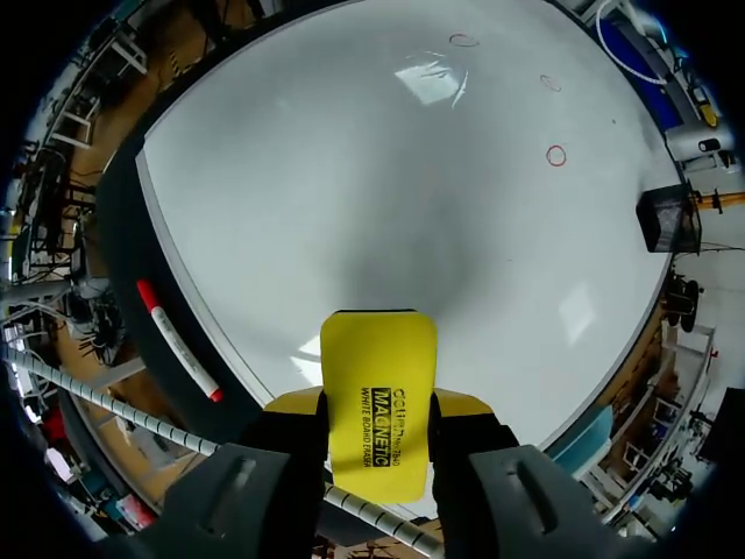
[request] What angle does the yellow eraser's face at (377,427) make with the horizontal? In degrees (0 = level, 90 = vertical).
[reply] 7 deg
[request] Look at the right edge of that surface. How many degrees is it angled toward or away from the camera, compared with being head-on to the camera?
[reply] toward the camera by 1 deg
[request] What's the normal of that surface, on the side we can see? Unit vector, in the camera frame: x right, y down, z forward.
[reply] (-0.04, -0.07, -1.00)
